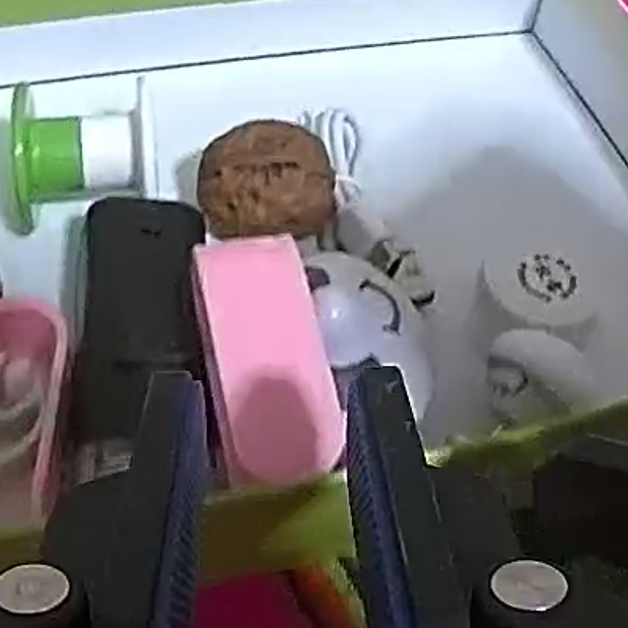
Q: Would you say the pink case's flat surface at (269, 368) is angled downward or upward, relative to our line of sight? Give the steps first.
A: Normal (right, down, forward): [0.11, -0.47, -0.88]
Result: Up
